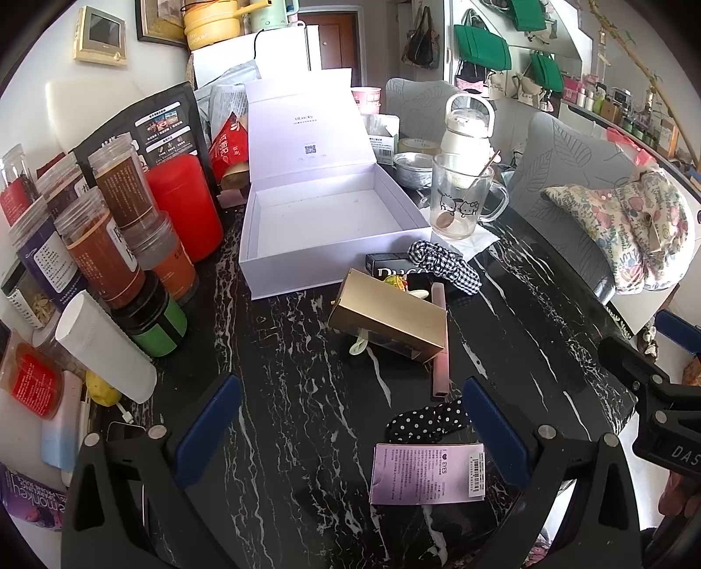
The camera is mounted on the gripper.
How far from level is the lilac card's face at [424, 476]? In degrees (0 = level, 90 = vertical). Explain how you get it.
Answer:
Normal (right, down, forward): x=-0.05, y=-0.68, z=-0.73
Up: x=-0.04, y=-0.68, z=-0.73
Result: 1 degree.
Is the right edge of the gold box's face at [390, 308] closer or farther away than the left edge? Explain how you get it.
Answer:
Normal (right, down, forward): x=0.31, y=-0.58, z=-0.75
Result: Farther away.
